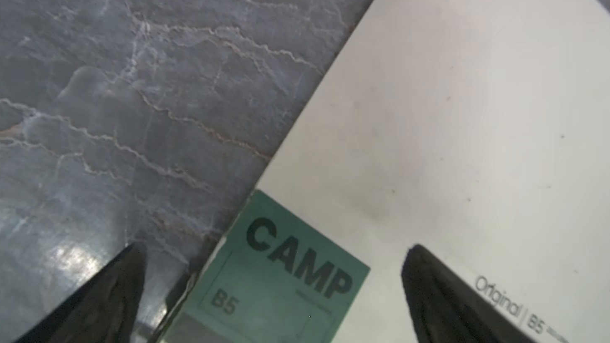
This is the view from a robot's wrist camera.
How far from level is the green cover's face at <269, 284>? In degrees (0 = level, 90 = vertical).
2°
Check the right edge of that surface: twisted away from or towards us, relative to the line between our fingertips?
away
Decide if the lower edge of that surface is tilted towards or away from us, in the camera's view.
away
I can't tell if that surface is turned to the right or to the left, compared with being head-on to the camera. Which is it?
right
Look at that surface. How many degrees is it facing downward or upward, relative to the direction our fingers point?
28° up
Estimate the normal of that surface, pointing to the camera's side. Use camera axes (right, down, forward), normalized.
x=0.27, y=0.22, z=-0.94
